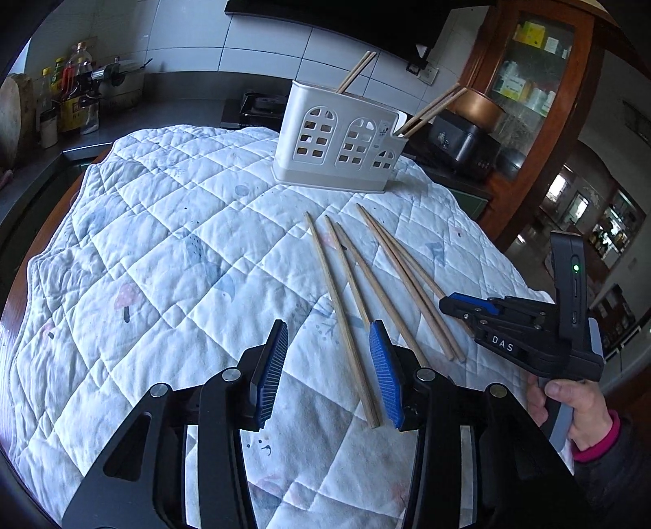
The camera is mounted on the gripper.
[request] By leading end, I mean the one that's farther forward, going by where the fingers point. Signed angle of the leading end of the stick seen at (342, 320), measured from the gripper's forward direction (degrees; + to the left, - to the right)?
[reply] 16
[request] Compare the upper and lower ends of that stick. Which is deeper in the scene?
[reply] upper
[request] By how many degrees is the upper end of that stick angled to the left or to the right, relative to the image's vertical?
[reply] 17 deg left
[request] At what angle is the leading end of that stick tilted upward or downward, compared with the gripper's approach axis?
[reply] 32 deg up
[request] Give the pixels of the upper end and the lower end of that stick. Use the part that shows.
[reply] (308, 211) and (376, 427)
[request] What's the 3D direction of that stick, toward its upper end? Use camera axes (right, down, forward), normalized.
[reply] x=-0.23, y=-0.72, z=0.65
